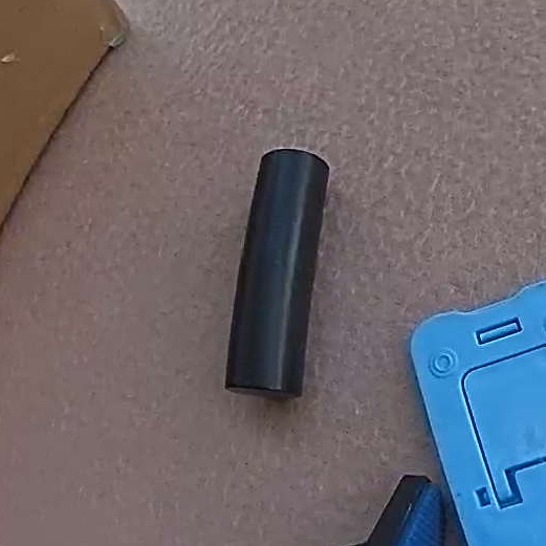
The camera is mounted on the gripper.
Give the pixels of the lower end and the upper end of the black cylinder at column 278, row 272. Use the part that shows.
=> column 262, row 397 and column 300, row 149
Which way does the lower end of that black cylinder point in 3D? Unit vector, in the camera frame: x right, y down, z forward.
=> (-0.15, 0.96, -0.24)
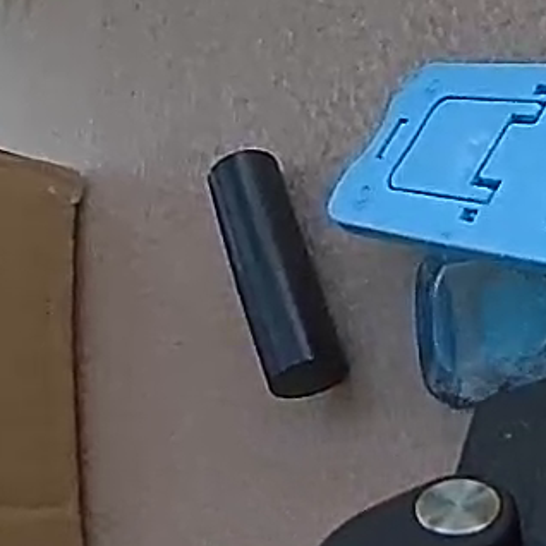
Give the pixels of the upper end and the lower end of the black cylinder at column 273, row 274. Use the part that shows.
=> column 237, row 149 and column 313, row 396
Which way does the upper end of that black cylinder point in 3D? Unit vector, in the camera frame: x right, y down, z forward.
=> (-0.25, -0.84, 0.48)
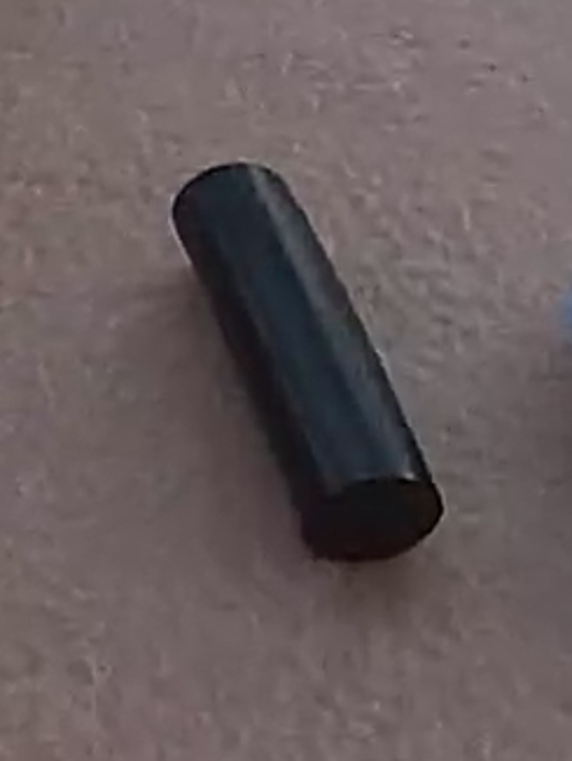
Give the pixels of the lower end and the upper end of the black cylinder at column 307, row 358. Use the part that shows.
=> column 392, row 553 and column 209, row 169
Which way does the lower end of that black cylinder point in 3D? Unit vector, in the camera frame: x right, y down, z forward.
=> (0.30, 0.75, -0.59)
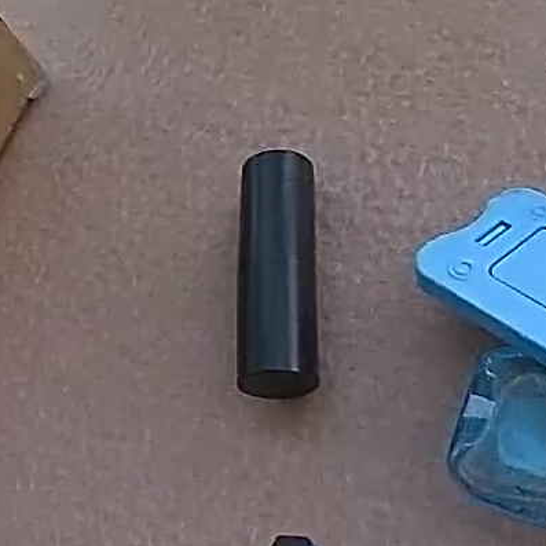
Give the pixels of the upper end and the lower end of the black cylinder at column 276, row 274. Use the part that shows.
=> column 275, row 149 and column 280, row 399
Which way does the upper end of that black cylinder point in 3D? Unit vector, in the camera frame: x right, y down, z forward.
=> (-0.02, -0.89, 0.45)
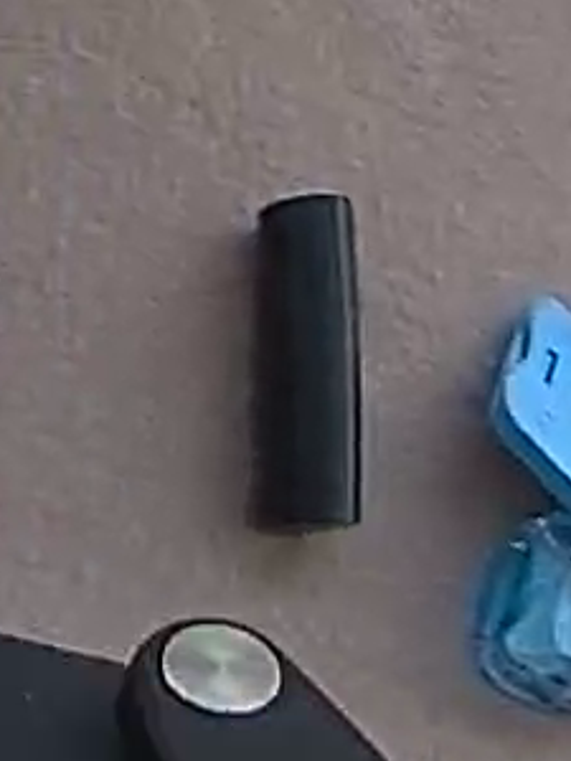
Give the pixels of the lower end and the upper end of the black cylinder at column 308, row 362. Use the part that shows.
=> column 306, row 531 and column 302, row 193
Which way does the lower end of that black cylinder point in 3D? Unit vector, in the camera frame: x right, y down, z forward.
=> (0.05, 0.99, -0.13)
